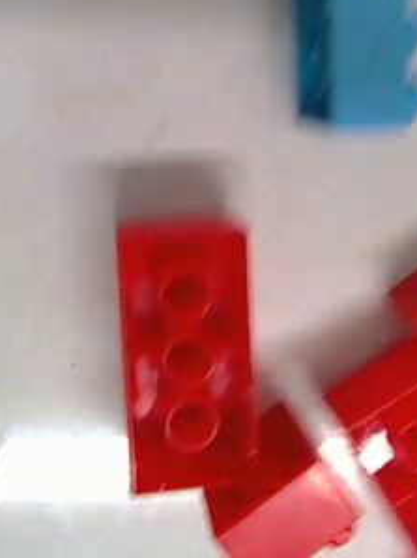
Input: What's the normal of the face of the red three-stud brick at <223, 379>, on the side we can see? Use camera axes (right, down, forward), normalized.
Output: [0.20, 0.25, -0.95]
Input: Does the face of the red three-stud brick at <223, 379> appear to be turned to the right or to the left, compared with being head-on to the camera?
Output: right
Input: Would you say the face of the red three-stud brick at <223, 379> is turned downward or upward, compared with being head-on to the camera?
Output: down
